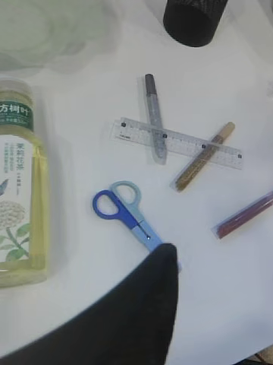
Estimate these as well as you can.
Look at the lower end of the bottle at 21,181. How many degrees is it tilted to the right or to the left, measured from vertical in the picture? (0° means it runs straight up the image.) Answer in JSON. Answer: {"direction": "right", "degrees": 4}
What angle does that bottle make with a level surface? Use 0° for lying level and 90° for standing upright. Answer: 4 deg
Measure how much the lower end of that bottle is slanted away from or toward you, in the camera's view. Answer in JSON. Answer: {"direction": "toward", "degrees": 30}
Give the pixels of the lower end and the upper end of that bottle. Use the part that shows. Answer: 28,283 and 15,78
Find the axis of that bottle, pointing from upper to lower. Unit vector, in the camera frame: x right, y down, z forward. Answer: [0.18, 0.88, -0.44]
